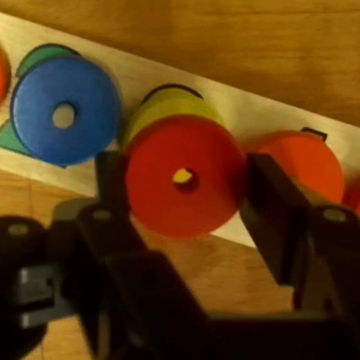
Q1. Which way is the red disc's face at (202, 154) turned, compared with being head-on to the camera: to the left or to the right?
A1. right

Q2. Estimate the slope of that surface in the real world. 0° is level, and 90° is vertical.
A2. 3°

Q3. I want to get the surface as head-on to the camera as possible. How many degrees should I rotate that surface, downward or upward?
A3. turn it up by 12°

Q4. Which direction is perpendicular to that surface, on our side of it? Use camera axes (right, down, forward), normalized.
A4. [0.22, 0.24, -0.94]

